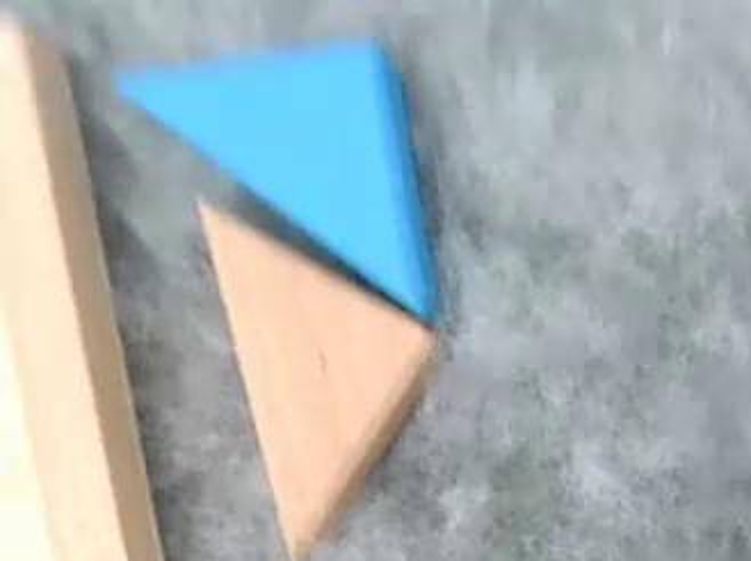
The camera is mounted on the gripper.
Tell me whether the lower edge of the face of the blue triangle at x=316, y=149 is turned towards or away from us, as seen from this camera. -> Towards us
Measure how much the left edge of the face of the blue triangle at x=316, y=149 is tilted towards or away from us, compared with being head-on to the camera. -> 19 degrees away from us
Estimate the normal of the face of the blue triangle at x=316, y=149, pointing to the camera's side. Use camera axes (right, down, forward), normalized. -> (-0.29, -0.13, -0.95)
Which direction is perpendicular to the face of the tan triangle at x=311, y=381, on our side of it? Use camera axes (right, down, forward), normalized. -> (-0.27, -0.22, -0.94)
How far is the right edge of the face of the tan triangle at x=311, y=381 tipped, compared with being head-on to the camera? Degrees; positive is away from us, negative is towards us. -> -19
